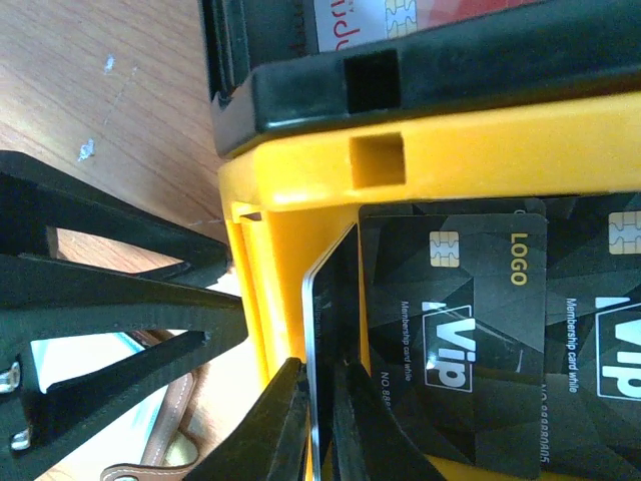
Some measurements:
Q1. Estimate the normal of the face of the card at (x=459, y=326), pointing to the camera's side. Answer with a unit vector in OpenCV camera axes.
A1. x=-0.35, y=0.23, z=-0.91

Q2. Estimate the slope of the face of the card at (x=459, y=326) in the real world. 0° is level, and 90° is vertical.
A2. 2 degrees

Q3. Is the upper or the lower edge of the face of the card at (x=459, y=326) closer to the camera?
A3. upper

